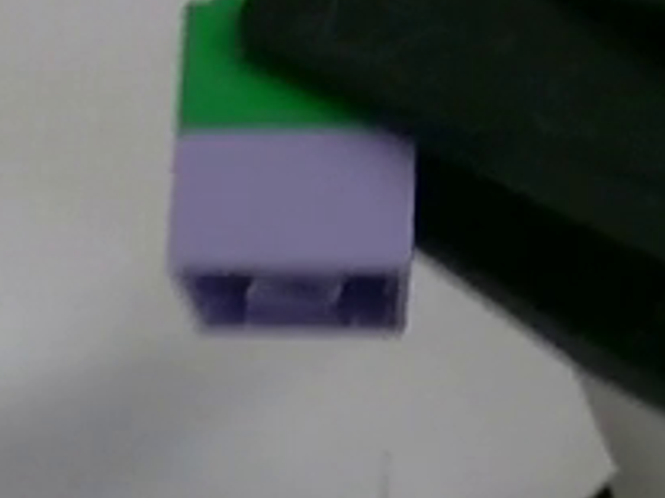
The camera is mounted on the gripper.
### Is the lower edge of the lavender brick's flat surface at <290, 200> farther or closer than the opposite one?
Closer.

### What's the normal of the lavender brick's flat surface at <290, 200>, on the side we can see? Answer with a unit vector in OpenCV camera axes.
[0.01, -0.42, -0.91]

